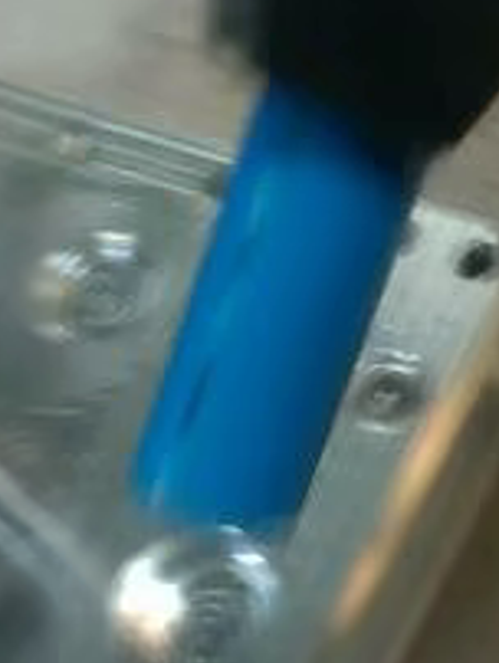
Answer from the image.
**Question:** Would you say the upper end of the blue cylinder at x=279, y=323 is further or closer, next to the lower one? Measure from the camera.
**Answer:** closer

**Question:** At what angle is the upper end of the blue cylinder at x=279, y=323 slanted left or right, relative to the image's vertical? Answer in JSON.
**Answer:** {"direction": "right", "degrees": 17}

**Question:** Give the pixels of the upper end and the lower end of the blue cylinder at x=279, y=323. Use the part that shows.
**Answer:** x=347, y=107 and x=213, y=534

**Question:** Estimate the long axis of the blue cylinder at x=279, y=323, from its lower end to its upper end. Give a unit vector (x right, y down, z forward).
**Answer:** [0.28, -0.90, -0.33]

